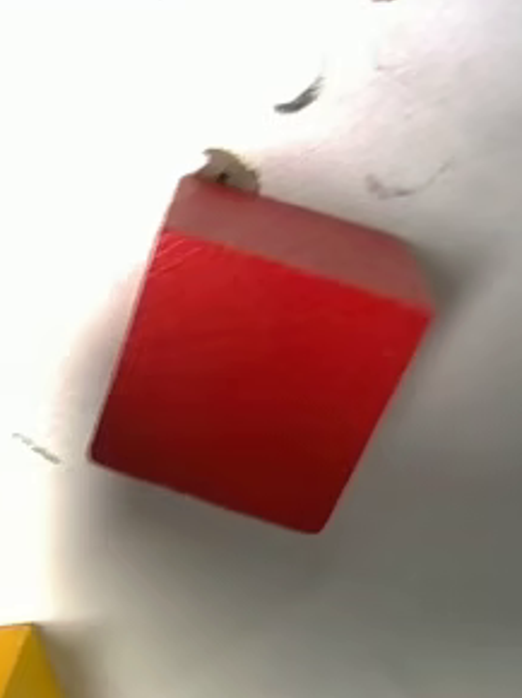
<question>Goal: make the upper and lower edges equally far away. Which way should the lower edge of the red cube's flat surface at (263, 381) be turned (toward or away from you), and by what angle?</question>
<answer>turn it 22 deg toward me</answer>
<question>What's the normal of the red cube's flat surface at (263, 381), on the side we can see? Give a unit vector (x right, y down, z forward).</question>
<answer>[0.00, 0.34, -0.94]</answer>
